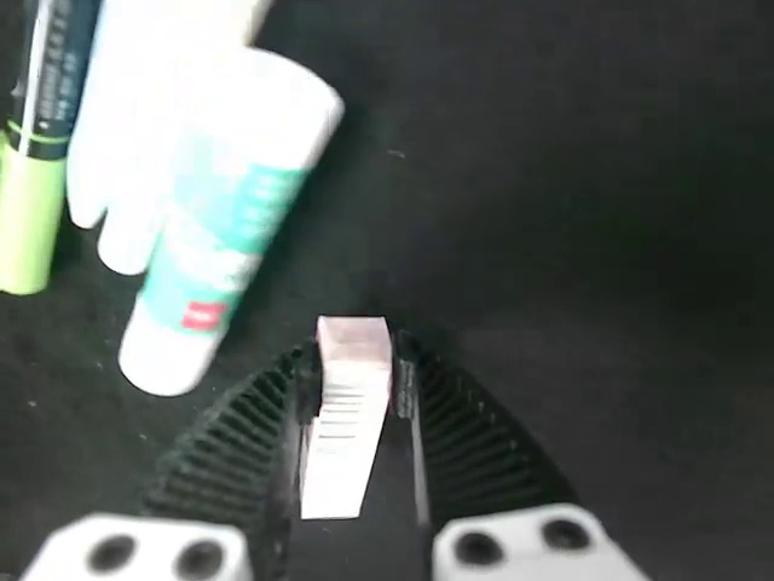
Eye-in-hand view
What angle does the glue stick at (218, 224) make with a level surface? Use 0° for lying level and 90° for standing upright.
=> 2°
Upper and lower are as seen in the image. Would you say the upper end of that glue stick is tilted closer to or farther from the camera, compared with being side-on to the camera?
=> Closer to the camera
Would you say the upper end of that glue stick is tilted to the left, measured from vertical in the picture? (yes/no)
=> No
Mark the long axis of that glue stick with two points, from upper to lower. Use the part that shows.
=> (286, 58) and (147, 392)
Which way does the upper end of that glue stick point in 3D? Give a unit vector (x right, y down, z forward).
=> (0.48, -0.71, -0.51)
